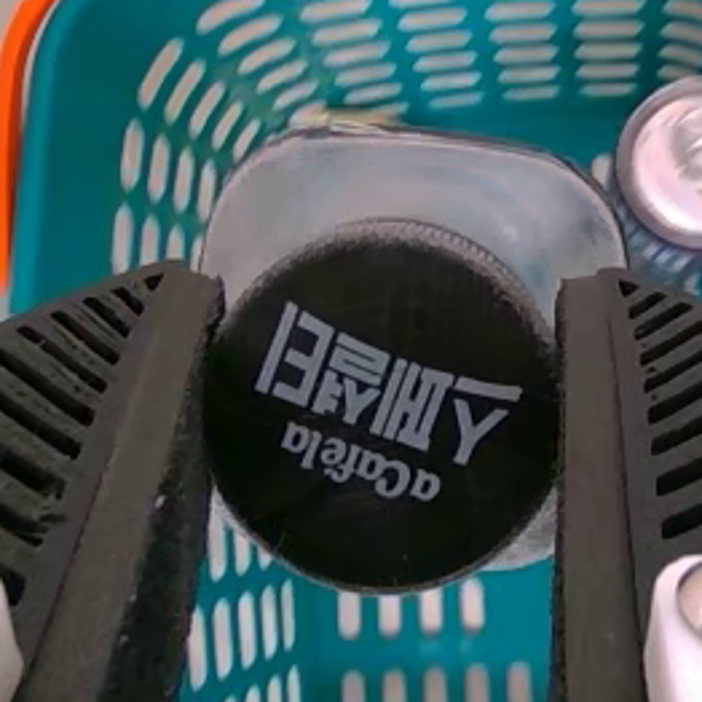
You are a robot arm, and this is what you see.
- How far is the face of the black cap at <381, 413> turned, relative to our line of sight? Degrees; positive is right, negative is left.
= -4
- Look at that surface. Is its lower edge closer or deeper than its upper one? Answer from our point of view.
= deeper
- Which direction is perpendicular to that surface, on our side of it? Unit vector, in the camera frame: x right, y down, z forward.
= x=-0.10, y=0.18, z=-0.98
